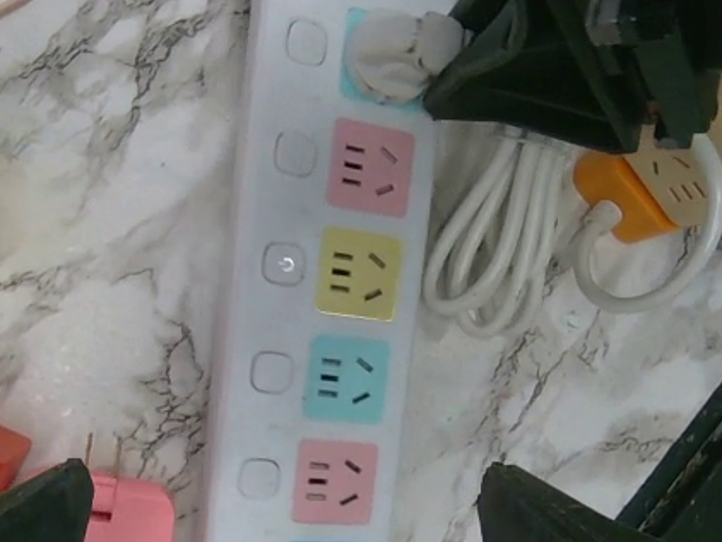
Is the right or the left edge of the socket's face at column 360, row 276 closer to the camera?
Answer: the left edge
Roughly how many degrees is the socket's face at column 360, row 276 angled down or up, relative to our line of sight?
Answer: up by 5°
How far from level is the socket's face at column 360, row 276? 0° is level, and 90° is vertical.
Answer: 3°
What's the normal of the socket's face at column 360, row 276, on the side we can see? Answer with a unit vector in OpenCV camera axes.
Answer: x=0.32, y=-0.10, z=-0.94
